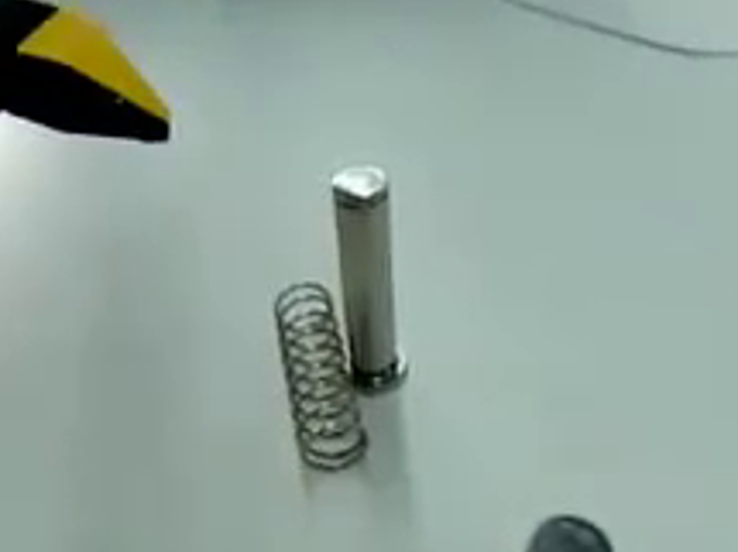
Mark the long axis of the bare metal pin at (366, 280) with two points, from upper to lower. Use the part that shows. (357, 168) and (376, 392)
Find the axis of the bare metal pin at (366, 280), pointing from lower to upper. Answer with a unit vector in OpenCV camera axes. [-0.06, -0.76, -0.65]
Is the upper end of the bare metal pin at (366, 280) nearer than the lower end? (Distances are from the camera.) yes
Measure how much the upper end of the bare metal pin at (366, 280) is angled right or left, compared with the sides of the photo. 5 deg left
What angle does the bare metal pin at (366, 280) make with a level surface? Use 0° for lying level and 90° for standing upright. 90 deg
